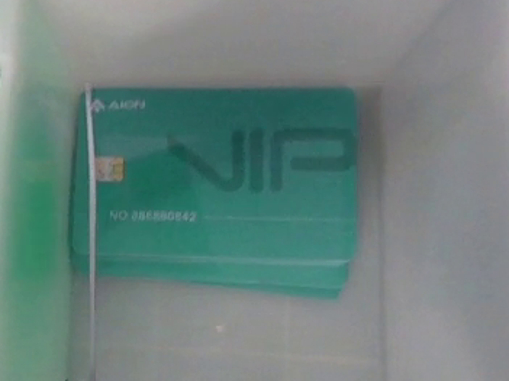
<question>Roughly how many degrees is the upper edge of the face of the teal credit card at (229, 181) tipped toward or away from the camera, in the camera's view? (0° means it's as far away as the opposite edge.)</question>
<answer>away by 10°</answer>
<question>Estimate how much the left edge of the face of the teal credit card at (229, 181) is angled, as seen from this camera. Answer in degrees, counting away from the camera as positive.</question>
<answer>-4</answer>
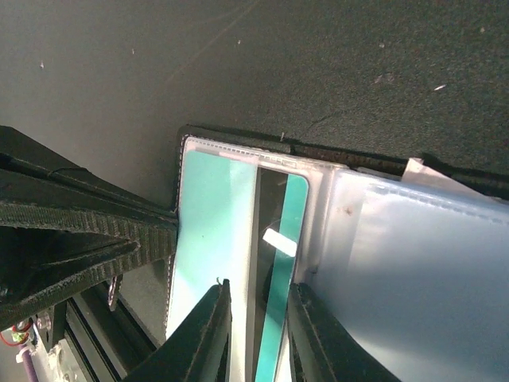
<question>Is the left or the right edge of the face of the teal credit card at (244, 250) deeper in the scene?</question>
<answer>left</answer>
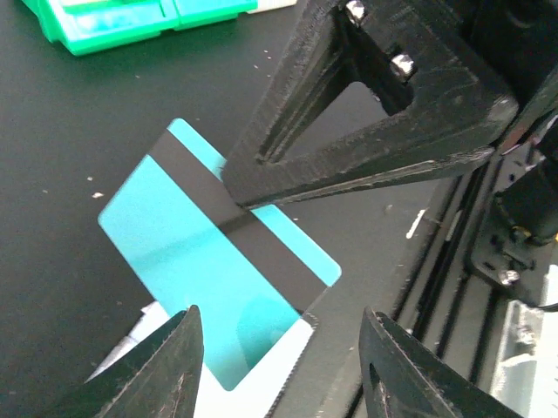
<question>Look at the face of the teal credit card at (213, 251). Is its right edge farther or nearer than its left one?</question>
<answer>nearer</answer>
